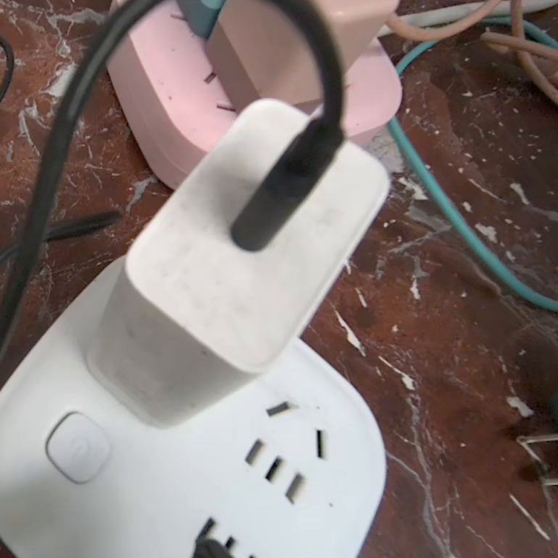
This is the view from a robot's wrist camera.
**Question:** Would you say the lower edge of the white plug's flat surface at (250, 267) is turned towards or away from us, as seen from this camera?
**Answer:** Towards

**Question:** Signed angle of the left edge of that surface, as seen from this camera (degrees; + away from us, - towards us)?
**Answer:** -24

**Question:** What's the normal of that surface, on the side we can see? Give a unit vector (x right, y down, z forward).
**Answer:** [0.42, -0.39, -0.82]

